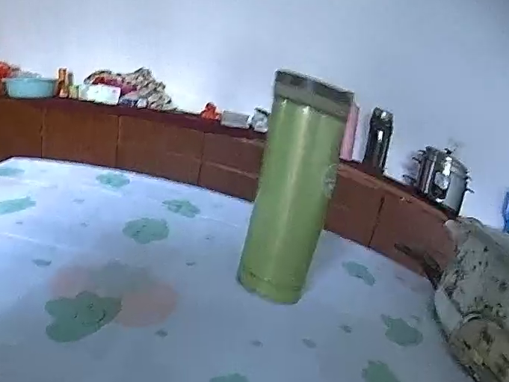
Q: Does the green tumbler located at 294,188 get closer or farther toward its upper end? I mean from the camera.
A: Closer
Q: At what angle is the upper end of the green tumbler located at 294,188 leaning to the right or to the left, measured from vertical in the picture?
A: 12° right
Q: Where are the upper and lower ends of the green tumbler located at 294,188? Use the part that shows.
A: 311,77 and 266,299
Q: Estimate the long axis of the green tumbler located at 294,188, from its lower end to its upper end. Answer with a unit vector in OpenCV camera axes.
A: [0.23, -0.95, -0.20]
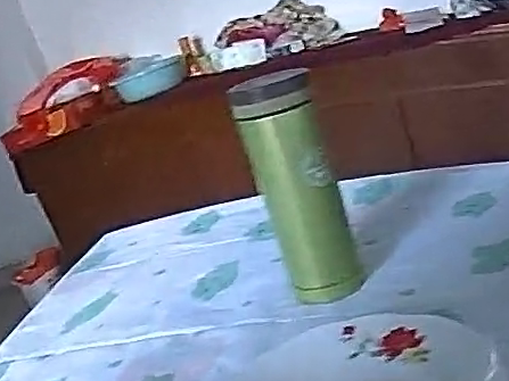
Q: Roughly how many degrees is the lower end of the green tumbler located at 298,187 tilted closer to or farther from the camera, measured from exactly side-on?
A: 17° farther
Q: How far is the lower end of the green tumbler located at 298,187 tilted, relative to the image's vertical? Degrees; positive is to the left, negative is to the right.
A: -20
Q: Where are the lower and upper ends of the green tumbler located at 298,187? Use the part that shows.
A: 338,298 and 258,77
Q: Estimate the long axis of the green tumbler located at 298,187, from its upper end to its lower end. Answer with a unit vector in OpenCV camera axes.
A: [0.35, 0.90, 0.27]
